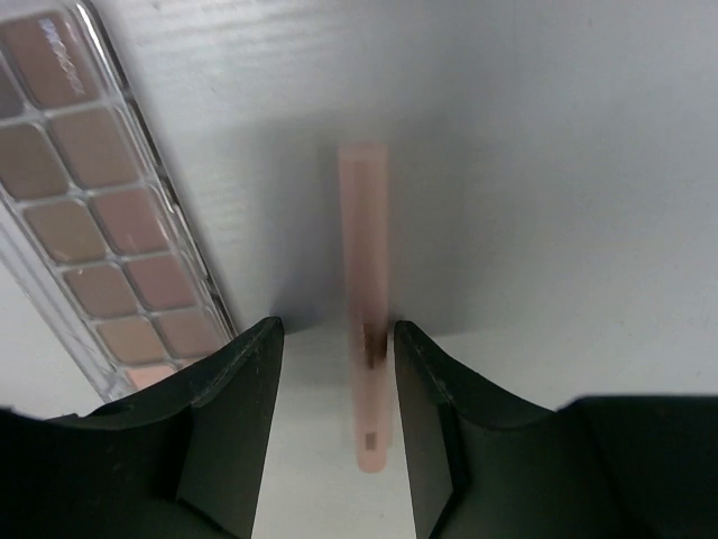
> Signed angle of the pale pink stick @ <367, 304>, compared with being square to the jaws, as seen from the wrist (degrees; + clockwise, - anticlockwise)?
-2
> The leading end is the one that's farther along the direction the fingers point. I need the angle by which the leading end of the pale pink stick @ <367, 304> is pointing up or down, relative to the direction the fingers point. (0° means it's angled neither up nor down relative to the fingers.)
71 degrees up
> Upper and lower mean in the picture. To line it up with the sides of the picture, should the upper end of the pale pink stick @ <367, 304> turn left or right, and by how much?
Turn it 1 degree right
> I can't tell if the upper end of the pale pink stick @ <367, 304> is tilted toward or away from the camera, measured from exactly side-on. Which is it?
Toward
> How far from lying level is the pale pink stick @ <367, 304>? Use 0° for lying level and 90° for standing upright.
2 degrees
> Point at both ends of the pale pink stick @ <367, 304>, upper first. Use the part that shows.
<363, 144> and <371, 472>
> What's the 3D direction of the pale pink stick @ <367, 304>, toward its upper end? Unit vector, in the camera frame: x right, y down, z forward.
x=-0.03, y=-0.86, z=-0.51
